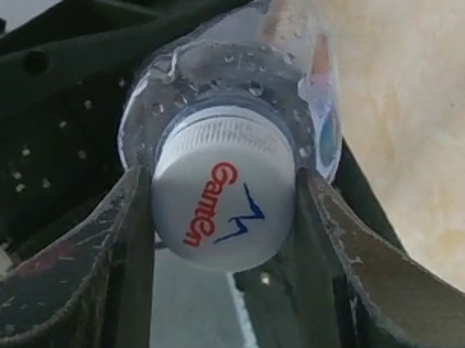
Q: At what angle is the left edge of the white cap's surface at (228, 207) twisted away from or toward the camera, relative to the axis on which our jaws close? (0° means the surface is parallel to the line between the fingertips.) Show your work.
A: Normal (right, down, forward): (0.00, 0.43, -0.91)
Line between the fingertips: (1.00, 0.01, -0.01)
Result: 1° toward.
